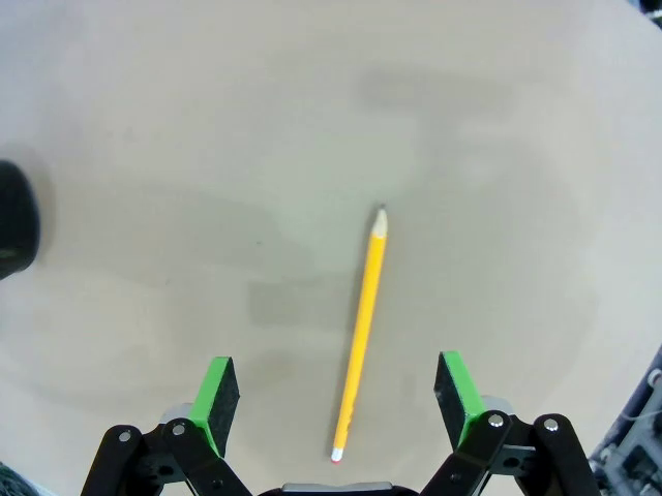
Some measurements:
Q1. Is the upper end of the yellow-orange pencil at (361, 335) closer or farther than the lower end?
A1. Closer

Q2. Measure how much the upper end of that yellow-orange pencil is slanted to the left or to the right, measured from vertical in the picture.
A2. Right by 10°

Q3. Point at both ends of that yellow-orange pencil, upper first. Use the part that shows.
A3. (382, 206) and (336, 463)

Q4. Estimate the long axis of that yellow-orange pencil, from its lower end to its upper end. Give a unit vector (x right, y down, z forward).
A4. (0.12, -0.95, -0.28)

